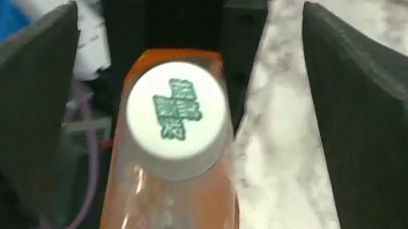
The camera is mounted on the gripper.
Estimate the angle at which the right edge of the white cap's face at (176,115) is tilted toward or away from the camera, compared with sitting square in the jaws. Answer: 4 degrees away from the camera
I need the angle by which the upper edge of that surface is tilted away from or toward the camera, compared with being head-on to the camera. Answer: 18 degrees away from the camera
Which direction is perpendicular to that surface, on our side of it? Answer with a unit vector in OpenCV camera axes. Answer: (0.04, -0.31, -0.95)
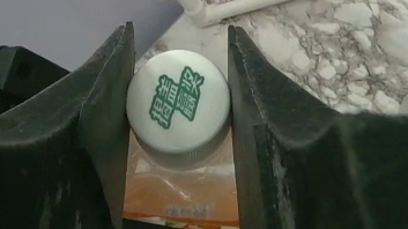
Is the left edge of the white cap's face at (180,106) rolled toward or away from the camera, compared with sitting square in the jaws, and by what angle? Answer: 1 degree toward the camera
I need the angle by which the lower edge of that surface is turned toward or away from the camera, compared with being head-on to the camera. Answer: 13 degrees toward the camera
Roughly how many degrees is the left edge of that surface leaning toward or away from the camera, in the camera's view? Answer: 3 degrees away from the camera
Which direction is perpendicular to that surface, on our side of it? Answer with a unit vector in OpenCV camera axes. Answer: (0.00, -0.21, -0.98)
